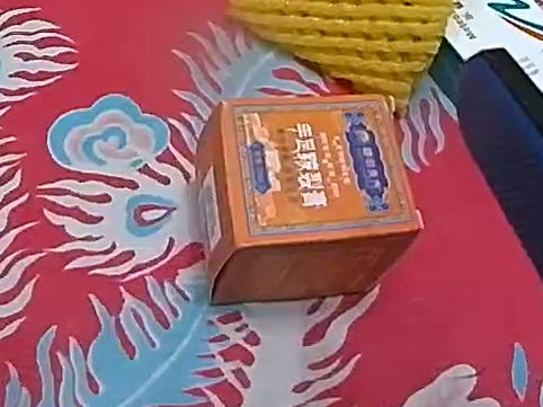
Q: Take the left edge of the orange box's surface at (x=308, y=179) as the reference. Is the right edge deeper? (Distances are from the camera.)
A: Yes.
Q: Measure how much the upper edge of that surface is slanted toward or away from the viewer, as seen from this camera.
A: Away by 29°.
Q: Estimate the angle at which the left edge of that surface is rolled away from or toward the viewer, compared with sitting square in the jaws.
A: Toward by 4°.
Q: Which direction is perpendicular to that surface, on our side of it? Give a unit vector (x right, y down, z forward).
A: [0.19, -0.45, -0.87]
